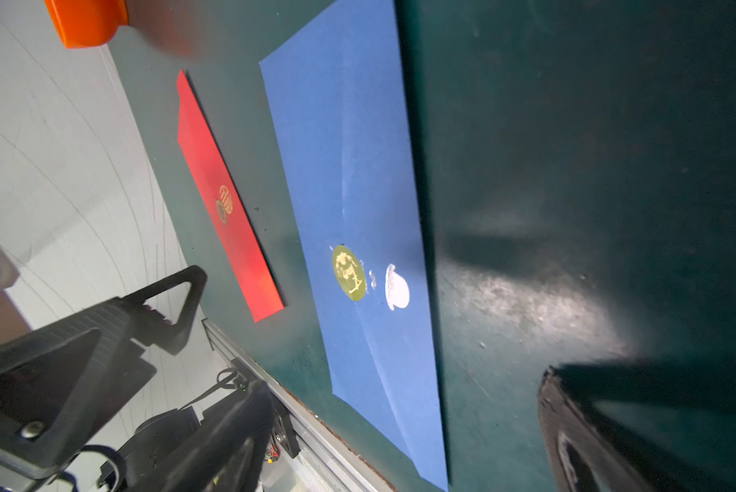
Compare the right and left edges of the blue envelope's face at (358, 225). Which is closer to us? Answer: The right edge.
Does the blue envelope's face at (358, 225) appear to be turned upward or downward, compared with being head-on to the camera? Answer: Downward.
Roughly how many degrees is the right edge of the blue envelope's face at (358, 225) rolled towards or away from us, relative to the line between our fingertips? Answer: Towards us by 41°.
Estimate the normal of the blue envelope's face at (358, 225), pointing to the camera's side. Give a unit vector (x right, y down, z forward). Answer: (-0.74, 0.29, -0.61)
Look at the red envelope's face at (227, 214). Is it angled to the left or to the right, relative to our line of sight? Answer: To the left.
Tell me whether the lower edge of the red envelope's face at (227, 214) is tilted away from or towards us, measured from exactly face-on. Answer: Away from us.
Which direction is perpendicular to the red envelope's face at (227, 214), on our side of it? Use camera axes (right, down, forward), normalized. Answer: (-0.73, 0.30, -0.61)
